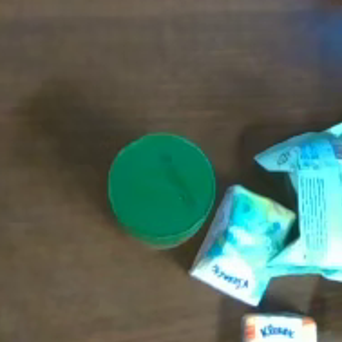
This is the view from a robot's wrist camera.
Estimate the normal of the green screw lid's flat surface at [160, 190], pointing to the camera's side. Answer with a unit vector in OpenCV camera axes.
x=0.03, y=-0.20, z=-0.98
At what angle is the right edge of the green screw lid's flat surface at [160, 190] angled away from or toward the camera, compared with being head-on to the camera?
1° away from the camera
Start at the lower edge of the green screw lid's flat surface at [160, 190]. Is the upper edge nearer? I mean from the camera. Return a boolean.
False
